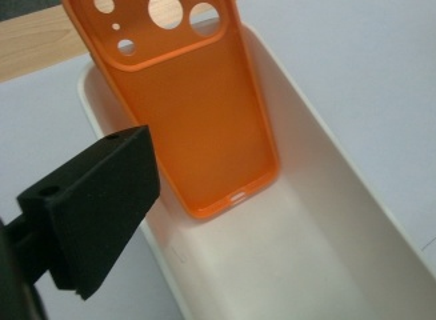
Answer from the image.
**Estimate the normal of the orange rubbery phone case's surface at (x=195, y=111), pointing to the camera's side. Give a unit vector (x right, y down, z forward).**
(0.31, 0.44, -0.84)

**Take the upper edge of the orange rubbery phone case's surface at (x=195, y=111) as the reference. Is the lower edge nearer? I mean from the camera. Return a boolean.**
false

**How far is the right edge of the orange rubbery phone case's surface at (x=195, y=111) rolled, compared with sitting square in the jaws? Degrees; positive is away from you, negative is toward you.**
29

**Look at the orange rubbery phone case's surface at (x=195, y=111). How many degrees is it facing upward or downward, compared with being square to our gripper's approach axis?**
downward by 13°

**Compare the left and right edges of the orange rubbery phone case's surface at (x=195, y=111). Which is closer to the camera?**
the left edge

